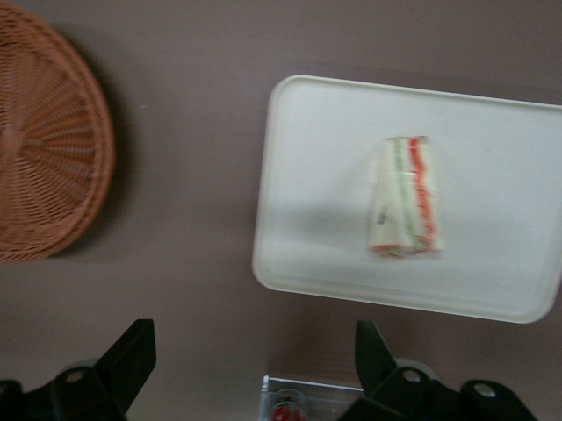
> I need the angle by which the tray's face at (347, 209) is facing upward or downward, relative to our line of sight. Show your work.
Normal (right, down, forward): [-0.08, 0.20, -0.98]
Result: Down by 12°.
